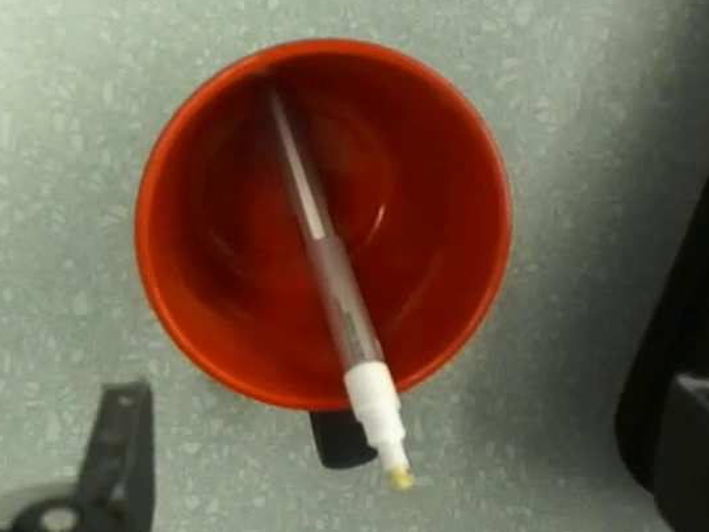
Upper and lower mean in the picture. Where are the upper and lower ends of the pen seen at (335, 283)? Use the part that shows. (268, 79) and (404, 489)
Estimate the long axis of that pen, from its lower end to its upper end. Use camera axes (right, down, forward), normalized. (-0.28, -0.80, 0.53)
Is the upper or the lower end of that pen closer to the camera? Lower.
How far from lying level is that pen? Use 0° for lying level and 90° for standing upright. 46°.
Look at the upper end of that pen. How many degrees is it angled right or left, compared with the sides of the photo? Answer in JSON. {"direction": "left", "degrees": 18}
